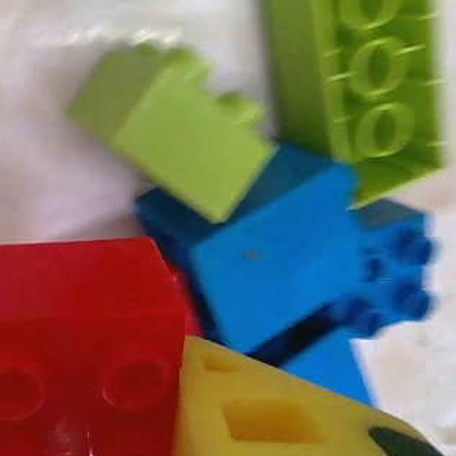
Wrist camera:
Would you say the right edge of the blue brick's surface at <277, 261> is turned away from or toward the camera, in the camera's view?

Away from the camera

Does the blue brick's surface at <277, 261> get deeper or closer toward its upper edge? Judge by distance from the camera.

Closer

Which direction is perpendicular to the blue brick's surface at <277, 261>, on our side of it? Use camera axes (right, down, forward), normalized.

[0.51, 0.32, -0.80]

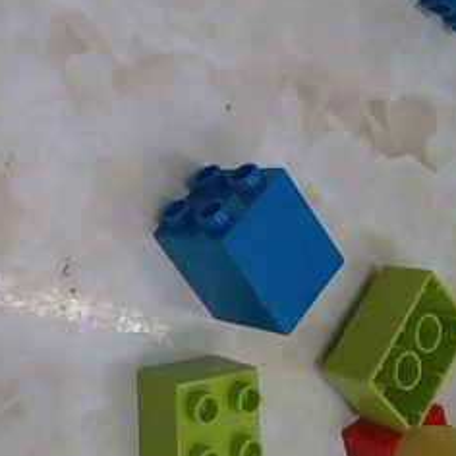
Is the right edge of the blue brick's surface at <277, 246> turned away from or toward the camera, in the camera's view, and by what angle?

44 degrees away from the camera

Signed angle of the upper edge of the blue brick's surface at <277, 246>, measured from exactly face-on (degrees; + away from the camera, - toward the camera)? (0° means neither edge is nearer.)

-5

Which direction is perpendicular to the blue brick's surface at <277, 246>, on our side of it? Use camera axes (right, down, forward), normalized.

[0.65, 0.04, -0.76]

